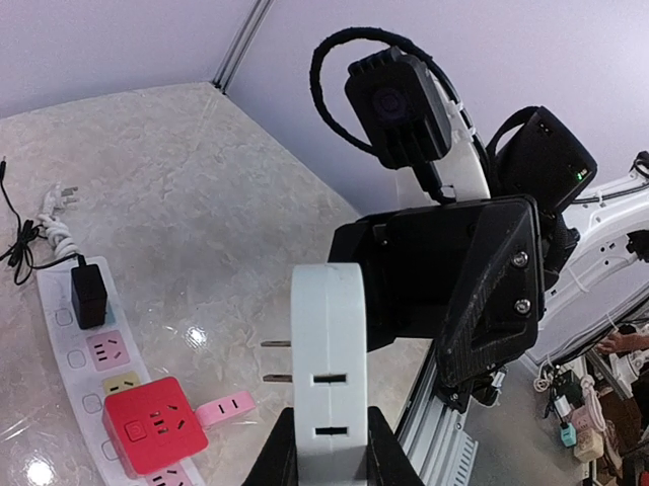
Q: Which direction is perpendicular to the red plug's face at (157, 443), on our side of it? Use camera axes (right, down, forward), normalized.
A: x=0.52, y=-0.62, z=-0.58
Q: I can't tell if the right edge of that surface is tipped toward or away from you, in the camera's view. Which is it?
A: away from me
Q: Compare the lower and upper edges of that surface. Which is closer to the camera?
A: the lower edge
